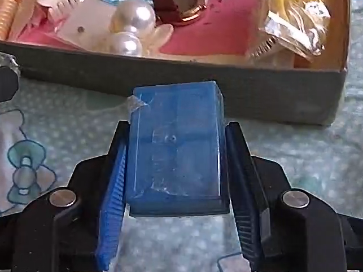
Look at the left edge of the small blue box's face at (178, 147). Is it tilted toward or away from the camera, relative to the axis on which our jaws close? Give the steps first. Normal (right, down, forward): x=-0.16, y=-0.45, z=-0.88
Line between the fingertips: x=1.00, y=0.00, z=0.01
Result: Away
